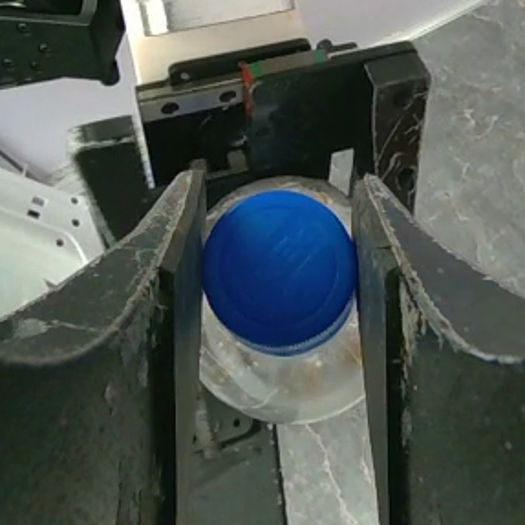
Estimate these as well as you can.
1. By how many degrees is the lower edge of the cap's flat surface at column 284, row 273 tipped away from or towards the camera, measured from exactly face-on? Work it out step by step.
Normal (right, down, forward): x=0.02, y=-0.01, z=-1.00
Result: 0°
